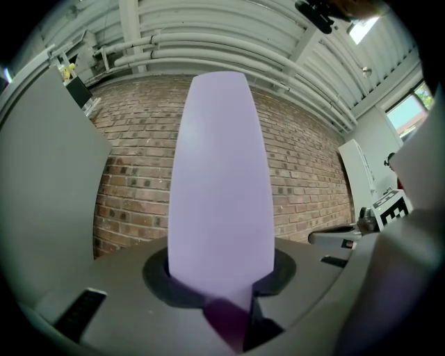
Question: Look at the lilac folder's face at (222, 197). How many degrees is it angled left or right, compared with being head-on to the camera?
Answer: 3 degrees right.

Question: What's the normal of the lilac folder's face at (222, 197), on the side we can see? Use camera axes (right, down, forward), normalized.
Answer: (0.06, -0.25, -0.97)

